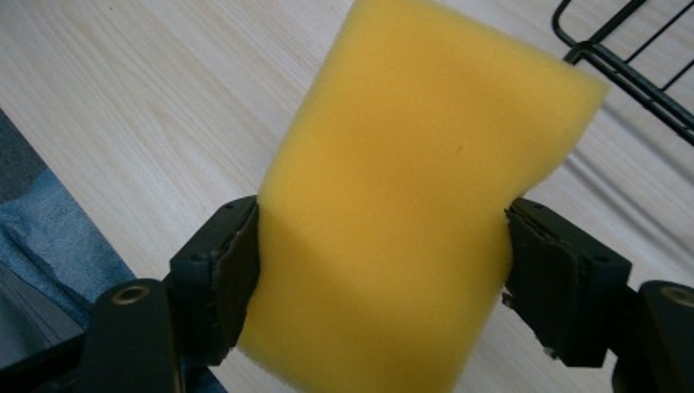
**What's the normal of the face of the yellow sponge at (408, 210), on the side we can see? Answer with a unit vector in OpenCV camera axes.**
x=-0.07, y=0.02, z=-1.00

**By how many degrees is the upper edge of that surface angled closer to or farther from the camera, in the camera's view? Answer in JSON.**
{"direction": "closer", "degrees": 3}

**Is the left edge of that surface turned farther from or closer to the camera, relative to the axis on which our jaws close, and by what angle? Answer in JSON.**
{"direction": "farther", "degrees": 5}

